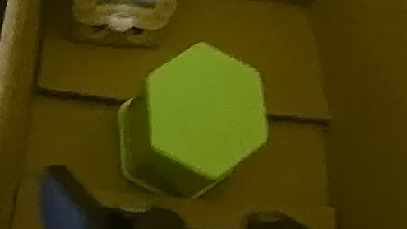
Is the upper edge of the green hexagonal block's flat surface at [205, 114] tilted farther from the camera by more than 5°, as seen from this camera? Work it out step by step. Normal (right, down, forward): x=0.32, y=-0.28, z=-0.91
Result: Yes
